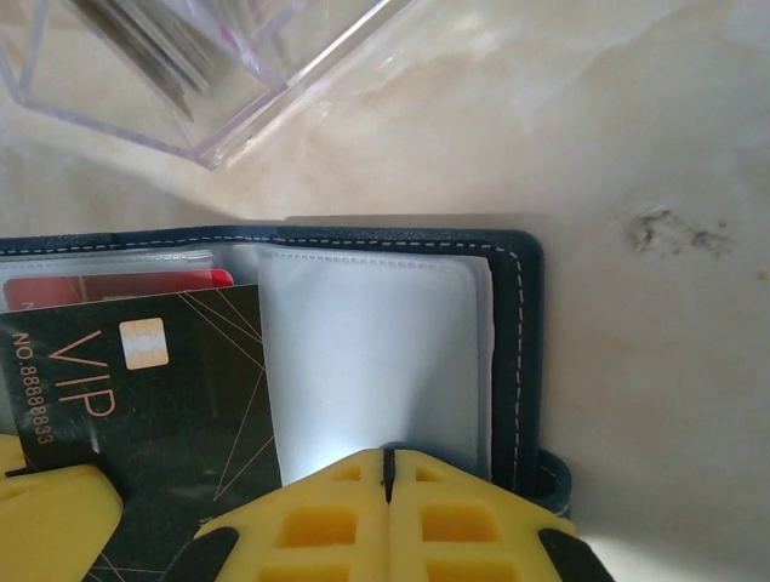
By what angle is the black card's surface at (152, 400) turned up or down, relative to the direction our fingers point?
14 deg up
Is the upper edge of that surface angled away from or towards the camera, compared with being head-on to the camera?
towards the camera
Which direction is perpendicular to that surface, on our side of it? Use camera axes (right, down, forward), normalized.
x=0.21, y=0.18, z=-0.96
